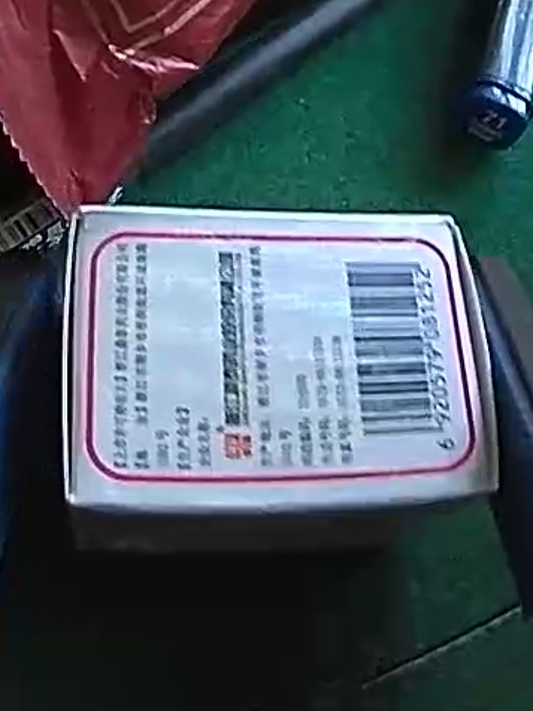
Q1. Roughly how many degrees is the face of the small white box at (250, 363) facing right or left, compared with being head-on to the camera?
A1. 6° right

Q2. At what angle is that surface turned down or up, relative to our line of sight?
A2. 20° up

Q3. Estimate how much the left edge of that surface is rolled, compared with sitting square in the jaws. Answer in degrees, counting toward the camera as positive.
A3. 5

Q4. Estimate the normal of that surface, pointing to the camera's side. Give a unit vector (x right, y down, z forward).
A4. (0.12, -0.36, -0.93)

